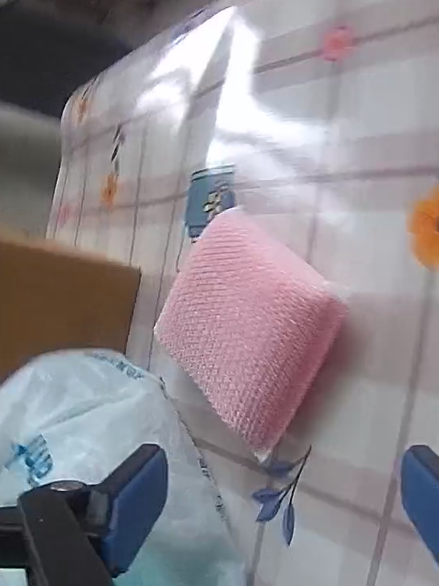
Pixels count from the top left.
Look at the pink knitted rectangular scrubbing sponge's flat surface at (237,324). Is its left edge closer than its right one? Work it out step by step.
Normal (right, down, forward): (-0.77, -0.15, -0.62)
Result: No.
